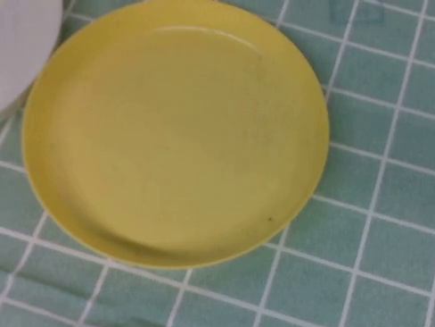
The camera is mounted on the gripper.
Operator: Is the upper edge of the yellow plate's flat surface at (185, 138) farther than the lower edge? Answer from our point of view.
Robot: Yes
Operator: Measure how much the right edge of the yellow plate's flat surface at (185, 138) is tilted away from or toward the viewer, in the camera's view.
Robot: Toward by 7 degrees
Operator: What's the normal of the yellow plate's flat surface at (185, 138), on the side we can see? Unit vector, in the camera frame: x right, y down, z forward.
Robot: [-0.06, -0.41, -0.91]
